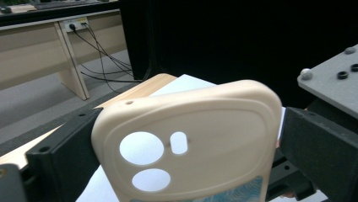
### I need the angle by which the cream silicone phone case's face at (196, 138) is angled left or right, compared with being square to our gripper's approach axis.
right by 6 degrees

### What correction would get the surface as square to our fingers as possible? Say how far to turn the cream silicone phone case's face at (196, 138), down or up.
turn it up by 4 degrees

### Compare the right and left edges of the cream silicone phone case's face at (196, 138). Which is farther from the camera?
the right edge

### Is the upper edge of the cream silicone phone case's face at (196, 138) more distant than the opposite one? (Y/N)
N

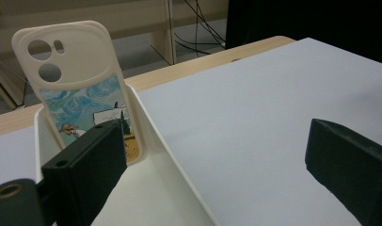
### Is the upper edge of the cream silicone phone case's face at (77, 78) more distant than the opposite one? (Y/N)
N

